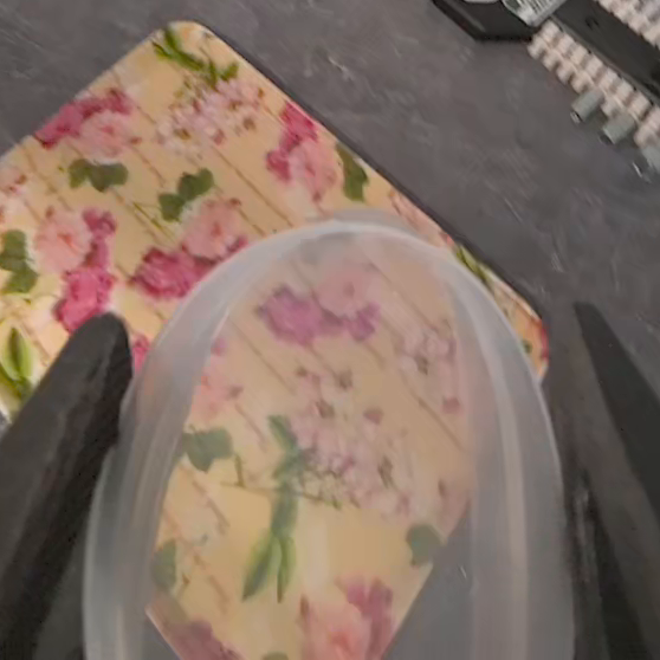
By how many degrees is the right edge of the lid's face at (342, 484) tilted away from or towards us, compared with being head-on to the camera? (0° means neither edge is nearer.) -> towards by 1 degree
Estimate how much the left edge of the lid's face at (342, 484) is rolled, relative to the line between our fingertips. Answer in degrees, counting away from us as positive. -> 2
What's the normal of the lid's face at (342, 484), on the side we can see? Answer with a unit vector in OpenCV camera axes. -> x=-0.04, y=-0.19, z=-0.98
